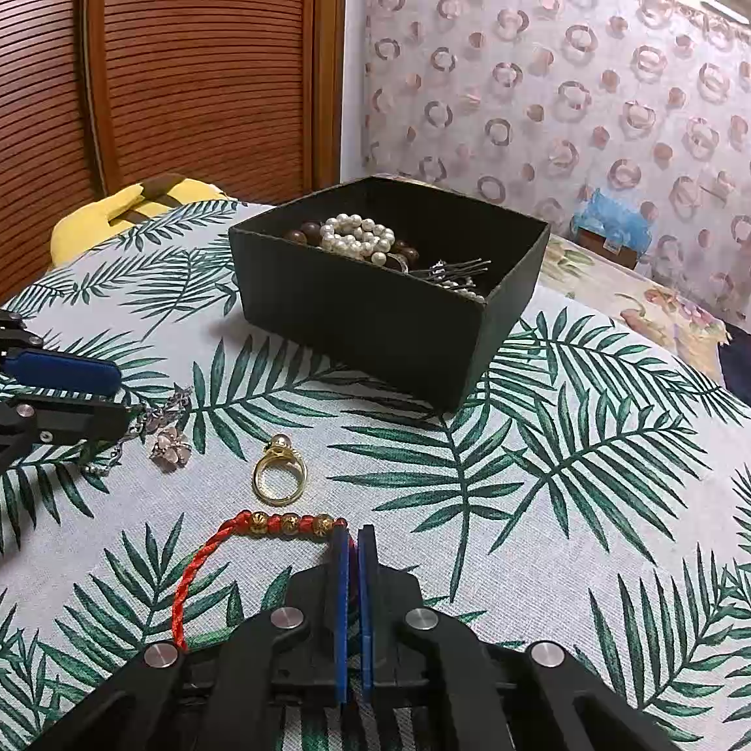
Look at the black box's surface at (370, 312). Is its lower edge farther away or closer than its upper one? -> farther away
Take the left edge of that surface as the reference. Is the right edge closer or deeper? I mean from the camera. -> closer
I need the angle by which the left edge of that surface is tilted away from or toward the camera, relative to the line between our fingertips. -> 35° away
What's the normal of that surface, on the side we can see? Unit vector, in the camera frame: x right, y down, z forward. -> [-0.54, 0.56, -0.63]
